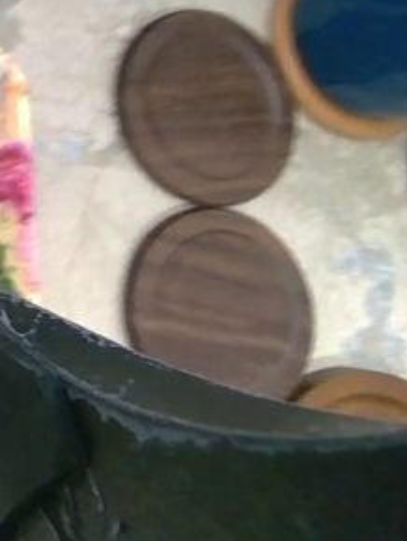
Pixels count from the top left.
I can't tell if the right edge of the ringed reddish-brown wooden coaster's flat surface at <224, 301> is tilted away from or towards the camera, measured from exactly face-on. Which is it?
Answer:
Away
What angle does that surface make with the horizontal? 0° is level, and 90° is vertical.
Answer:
0 degrees
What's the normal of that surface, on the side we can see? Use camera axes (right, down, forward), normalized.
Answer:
[0.66, -0.02, -0.75]
